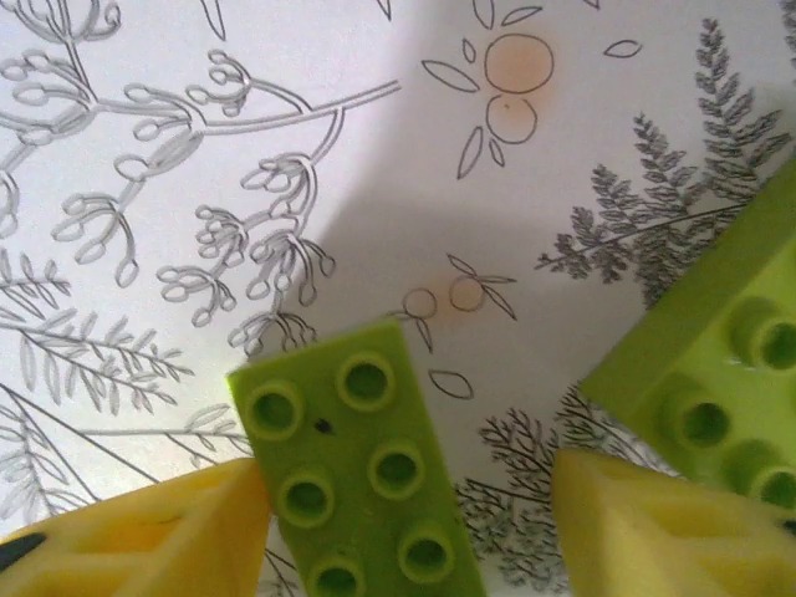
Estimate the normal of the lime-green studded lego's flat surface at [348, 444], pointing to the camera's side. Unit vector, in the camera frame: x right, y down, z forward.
x=-0.03, y=0.12, z=-0.99

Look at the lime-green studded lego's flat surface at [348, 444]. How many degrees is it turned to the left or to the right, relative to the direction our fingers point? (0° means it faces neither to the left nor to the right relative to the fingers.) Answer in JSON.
{"direction": "none", "degrees": 0}

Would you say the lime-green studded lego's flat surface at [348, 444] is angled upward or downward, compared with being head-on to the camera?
Down.

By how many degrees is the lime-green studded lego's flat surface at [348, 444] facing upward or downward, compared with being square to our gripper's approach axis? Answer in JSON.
{"direction": "up", "degrees": 19}

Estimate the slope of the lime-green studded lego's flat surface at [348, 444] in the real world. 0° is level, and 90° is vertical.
3°.

